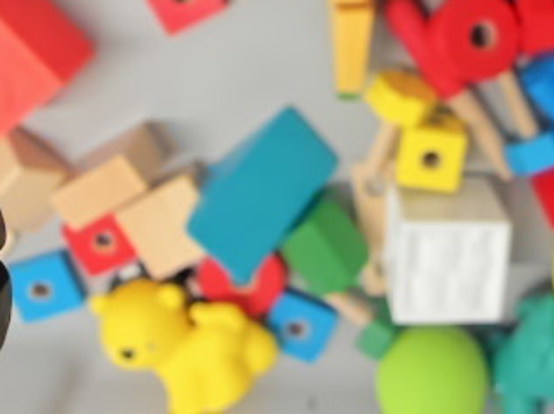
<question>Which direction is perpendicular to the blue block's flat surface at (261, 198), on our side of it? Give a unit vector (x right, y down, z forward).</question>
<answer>x=0.42, y=-0.12, z=-0.90</answer>
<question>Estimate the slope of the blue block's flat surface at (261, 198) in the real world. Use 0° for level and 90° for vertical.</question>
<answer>47 degrees</answer>
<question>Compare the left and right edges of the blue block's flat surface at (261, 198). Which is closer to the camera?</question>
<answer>The left edge</answer>
